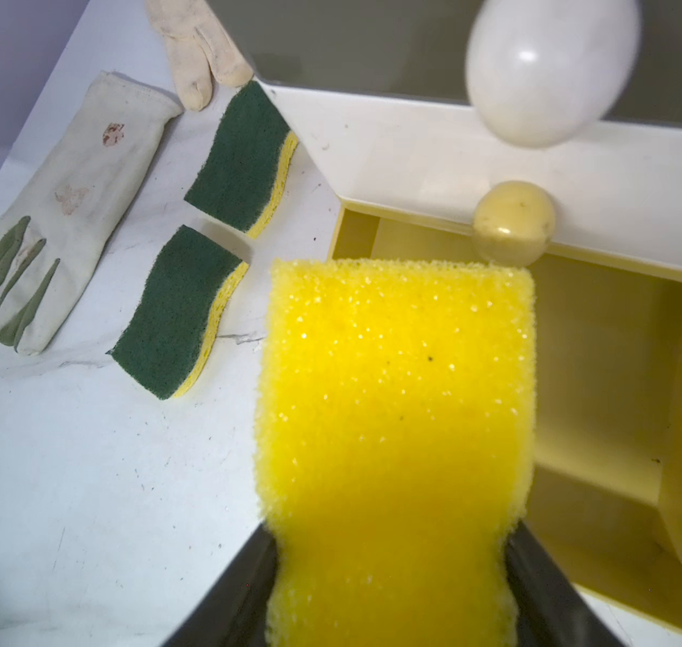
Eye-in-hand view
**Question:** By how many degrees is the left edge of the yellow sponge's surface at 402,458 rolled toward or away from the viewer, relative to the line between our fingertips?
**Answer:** 4° away

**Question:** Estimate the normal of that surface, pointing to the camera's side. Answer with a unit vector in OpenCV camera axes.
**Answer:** (-0.19, -0.27, -0.94)

